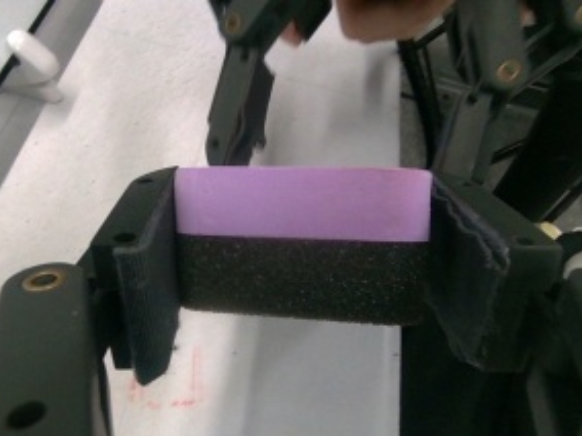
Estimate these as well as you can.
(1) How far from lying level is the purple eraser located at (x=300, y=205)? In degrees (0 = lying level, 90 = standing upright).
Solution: 16°.
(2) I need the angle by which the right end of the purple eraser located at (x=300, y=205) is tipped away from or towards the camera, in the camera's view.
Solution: Towards the camera by 3°.
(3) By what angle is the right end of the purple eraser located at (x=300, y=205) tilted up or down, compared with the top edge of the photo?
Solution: Down by 2°.
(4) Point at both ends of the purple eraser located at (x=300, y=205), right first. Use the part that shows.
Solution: (x=429, y=209) and (x=174, y=201)
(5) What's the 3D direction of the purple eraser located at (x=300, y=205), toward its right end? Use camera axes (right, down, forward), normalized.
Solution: (1.00, 0.04, -0.08)
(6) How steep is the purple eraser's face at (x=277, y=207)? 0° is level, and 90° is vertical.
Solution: 44°.
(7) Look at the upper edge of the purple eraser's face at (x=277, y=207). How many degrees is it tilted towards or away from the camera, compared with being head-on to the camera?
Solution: Towards the camera by 6°.
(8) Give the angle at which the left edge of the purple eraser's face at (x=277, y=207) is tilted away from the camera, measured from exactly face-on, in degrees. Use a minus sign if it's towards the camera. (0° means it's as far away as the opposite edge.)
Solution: 7
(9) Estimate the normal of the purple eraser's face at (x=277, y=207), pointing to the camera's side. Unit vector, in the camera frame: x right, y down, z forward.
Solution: (-0.10, 0.13, -0.99)
